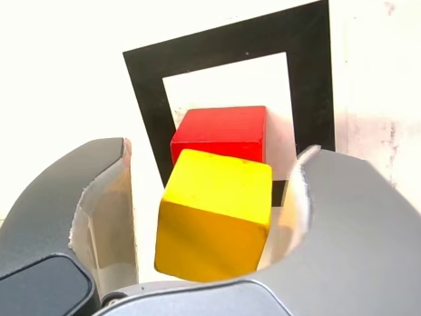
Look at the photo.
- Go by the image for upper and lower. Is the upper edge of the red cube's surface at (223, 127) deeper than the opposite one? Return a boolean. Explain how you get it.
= Normal (right, down, forward): [-0.09, -0.87, -0.49]
Result: True
